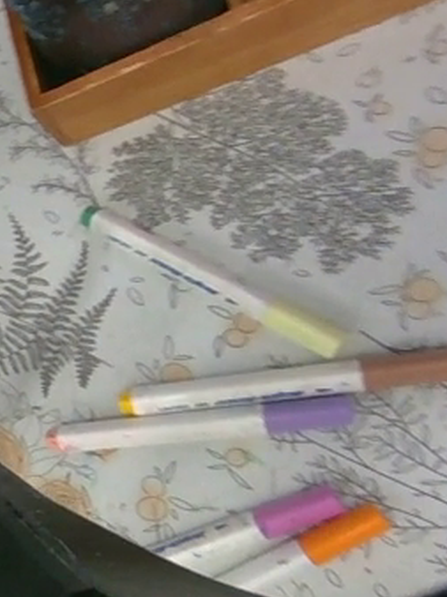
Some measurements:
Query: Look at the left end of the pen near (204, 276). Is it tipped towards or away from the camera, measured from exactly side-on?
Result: Away from the camera.
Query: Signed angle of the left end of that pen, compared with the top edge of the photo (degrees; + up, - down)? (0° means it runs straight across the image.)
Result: 28
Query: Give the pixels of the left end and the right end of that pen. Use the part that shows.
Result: (83, 211) and (339, 348)
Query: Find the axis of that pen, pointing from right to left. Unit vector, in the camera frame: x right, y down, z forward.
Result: [-0.83, -0.52, 0.19]
